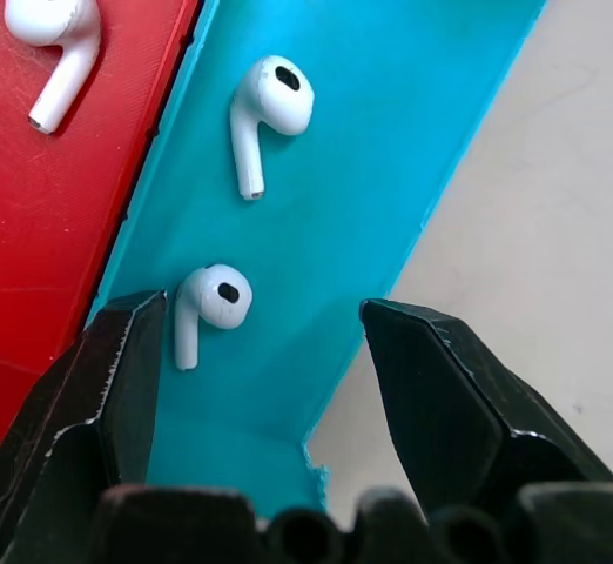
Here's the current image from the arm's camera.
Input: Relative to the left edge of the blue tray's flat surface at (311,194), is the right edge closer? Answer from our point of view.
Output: no
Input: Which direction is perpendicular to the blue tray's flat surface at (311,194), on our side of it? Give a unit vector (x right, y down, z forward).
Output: [0.29, 0.28, -0.91]
